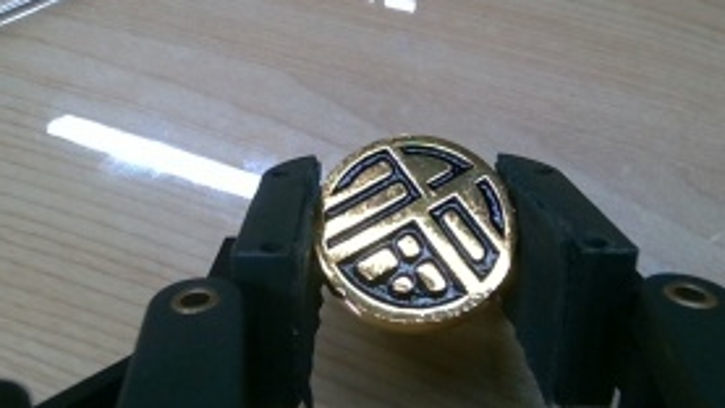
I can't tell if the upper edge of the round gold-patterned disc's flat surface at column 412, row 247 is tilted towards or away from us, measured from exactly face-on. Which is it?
away
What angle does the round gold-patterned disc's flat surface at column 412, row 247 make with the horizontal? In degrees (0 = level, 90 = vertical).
2°
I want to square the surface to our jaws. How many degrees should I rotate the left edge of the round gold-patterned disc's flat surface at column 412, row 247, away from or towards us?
turn it 5° towards us
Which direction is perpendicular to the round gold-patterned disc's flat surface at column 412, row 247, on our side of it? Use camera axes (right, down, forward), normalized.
(-0.06, -0.42, -0.90)
